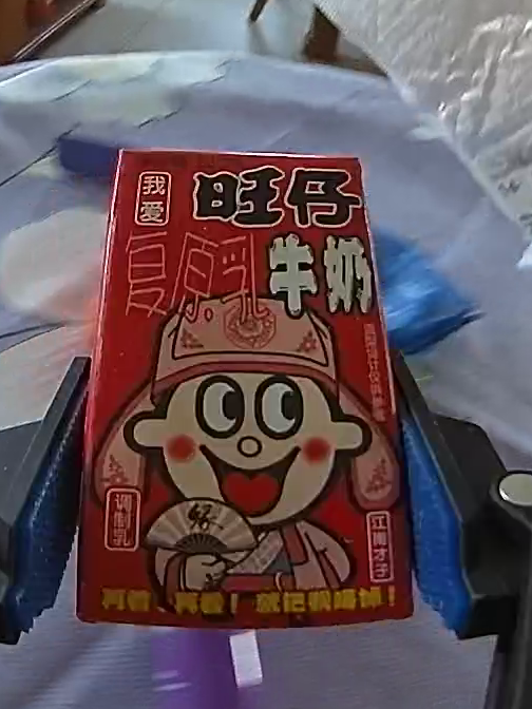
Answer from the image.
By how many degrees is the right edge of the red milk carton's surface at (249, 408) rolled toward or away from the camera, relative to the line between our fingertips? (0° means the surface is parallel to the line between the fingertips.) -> 0°.
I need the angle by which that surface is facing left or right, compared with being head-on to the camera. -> Right by 2°.
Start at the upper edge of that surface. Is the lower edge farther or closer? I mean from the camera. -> Closer.
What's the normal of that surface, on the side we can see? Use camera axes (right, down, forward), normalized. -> x=0.06, y=-0.41, z=-0.91
